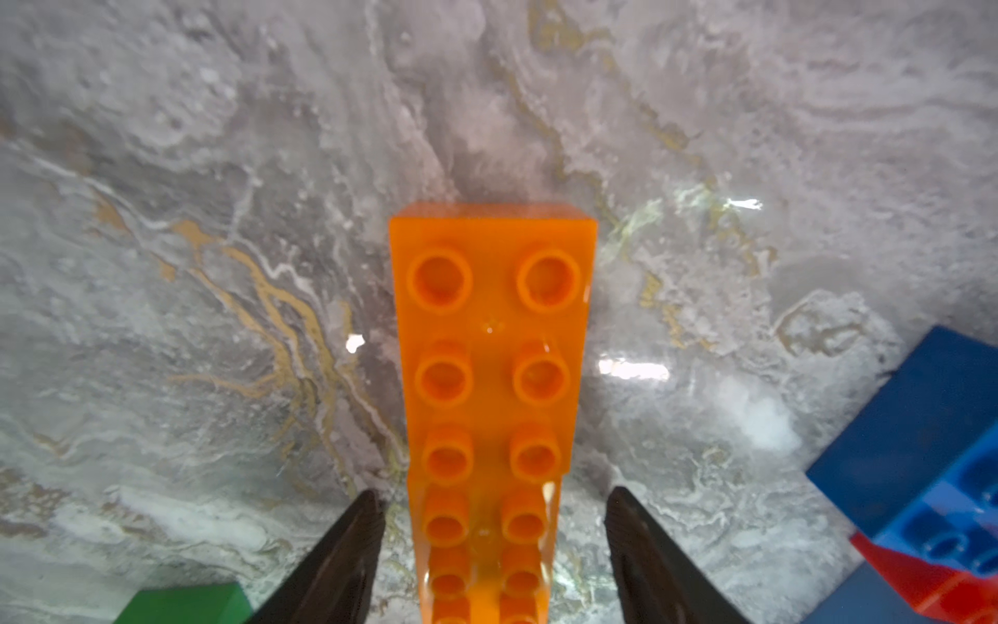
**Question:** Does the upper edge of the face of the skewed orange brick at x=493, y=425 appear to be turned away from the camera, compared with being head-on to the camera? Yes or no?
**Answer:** no

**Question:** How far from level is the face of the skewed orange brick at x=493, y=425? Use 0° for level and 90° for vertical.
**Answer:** 1°

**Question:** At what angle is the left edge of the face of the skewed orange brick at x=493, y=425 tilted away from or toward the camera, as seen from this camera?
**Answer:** 1° toward

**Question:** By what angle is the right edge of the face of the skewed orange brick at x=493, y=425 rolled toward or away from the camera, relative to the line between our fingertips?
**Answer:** 1° away

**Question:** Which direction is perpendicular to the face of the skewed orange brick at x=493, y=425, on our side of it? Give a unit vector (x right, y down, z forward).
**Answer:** [0.03, 0.38, -0.92]

